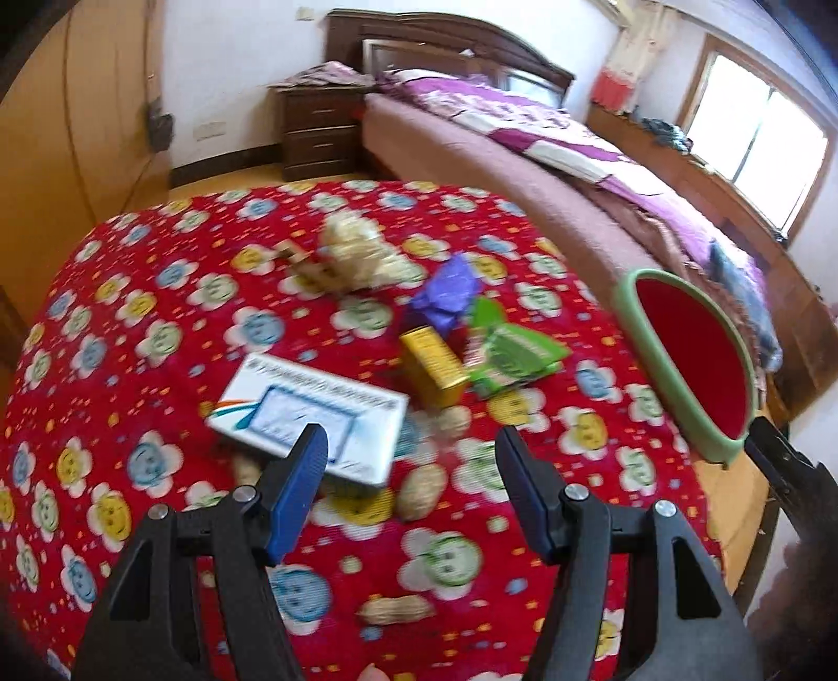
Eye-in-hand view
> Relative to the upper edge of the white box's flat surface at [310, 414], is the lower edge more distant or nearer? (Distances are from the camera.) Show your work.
Normal (right, down, forward): [0.17, -0.67, -0.72]
Result: nearer
